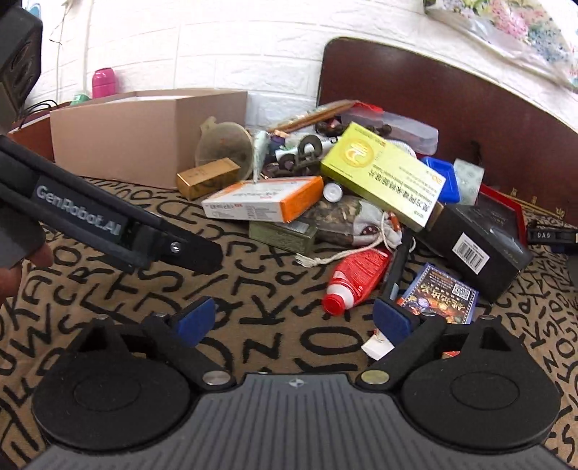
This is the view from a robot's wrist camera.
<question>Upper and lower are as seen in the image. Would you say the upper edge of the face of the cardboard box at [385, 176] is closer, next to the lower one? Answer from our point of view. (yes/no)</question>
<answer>No.</answer>
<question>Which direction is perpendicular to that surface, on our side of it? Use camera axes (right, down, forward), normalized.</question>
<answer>[-0.07, -0.28, -0.96]</answer>
